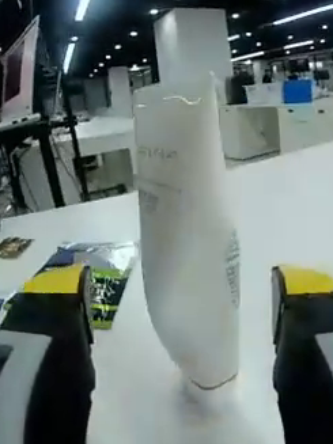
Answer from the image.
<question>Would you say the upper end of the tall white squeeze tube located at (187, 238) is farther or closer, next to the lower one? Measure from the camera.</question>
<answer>closer</answer>
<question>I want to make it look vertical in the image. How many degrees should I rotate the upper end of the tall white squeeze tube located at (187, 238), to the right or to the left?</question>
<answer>turn it 6 degrees to the right</answer>
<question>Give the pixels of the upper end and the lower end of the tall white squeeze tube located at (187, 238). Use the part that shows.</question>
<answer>(172, 78) and (203, 393)</answer>
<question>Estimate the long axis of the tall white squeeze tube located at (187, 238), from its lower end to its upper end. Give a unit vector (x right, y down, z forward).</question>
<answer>x=-0.11, y=-0.93, z=-0.34</answer>
